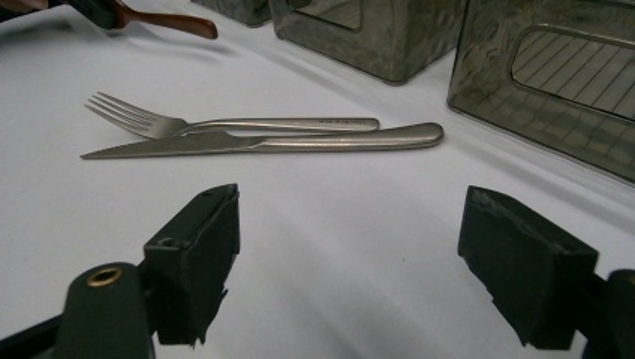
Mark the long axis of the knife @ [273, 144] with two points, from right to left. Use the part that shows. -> [442, 139] and [80, 149]
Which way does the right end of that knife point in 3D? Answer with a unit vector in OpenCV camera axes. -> (0.99, -0.01, -0.13)
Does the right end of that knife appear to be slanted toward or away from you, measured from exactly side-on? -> toward me
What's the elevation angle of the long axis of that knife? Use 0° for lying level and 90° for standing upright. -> 0°
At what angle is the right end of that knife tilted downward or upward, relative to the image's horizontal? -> 2° upward
